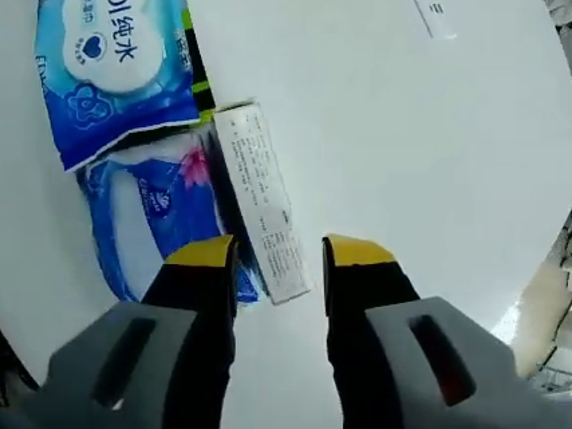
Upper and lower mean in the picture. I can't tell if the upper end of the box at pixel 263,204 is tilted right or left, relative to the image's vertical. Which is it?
left
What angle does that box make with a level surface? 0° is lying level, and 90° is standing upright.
0 degrees
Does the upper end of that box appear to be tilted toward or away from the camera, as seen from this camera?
toward
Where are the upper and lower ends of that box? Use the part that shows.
236,106 and 293,299
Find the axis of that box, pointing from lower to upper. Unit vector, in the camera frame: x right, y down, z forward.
x=-0.27, y=-0.94, z=-0.22
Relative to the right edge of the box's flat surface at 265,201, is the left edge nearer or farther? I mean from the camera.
nearer
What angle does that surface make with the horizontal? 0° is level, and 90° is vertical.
1 degree
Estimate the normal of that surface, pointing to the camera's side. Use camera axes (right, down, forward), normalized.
x=0.25, y=0.15, z=-0.96
